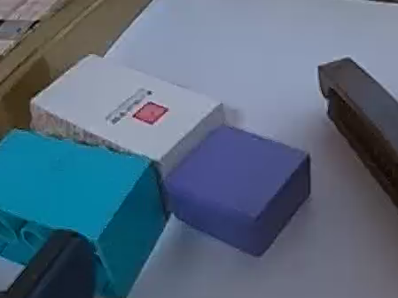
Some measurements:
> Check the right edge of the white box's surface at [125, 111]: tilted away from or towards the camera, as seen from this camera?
towards
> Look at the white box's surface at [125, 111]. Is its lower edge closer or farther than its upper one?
closer
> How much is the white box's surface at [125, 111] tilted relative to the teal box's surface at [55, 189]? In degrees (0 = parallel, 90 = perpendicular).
1°
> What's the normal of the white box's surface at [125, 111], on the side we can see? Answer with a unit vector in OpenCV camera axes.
[-0.13, -0.74, -0.66]
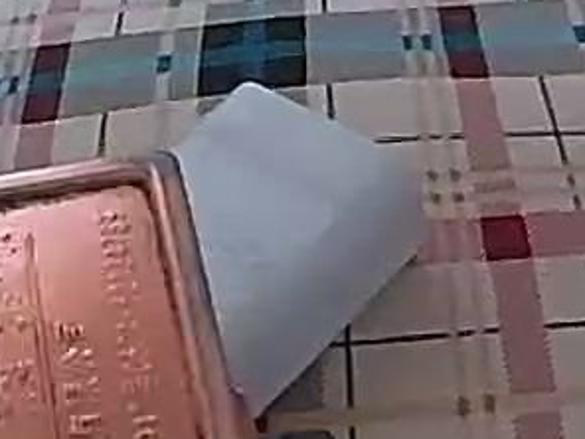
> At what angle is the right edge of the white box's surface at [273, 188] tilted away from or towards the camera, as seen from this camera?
towards by 10°
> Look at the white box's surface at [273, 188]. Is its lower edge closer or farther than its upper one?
closer
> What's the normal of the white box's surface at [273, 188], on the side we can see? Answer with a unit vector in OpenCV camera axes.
[-0.11, -0.67, -0.73]
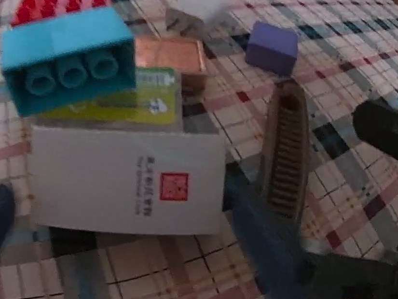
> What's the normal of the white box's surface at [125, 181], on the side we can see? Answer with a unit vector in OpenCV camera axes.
[0.22, 0.06, -0.97]
